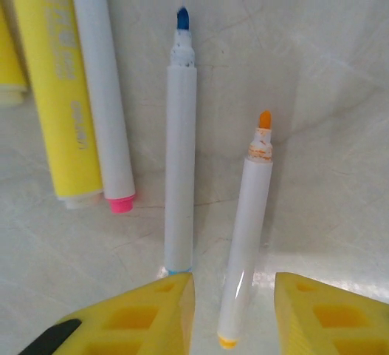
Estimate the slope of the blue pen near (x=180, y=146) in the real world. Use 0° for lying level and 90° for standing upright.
3°.
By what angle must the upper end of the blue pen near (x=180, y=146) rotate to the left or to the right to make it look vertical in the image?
Turn it left by 1°.
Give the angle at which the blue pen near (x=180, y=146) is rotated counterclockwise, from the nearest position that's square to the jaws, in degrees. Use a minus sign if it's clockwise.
-4
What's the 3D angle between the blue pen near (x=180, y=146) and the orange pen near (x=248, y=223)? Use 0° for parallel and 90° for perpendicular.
5°.
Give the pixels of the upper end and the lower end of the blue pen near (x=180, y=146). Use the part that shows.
(x=184, y=7) and (x=177, y=273)
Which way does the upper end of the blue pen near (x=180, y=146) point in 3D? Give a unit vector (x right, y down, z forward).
[0.03, -0.98, -0.21]
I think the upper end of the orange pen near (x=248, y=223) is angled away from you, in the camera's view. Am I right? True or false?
False.
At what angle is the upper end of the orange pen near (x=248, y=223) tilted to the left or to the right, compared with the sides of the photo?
Right by 10°.
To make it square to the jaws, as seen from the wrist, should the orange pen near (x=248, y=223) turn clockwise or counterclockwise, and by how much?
Turn it CCW by 9°.
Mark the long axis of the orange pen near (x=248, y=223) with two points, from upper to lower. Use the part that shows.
(x=267, y=111) and (x=226, y=348)
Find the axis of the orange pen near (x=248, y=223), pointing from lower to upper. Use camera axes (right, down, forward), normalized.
[0.11, -0.96, -0.26]
